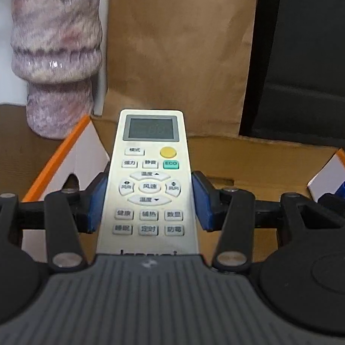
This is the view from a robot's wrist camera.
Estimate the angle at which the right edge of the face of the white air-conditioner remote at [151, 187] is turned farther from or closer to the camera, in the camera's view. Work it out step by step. Normal (right, down, forward): [0.06, -0.71, -0.70]
Result: Farther by 1°.
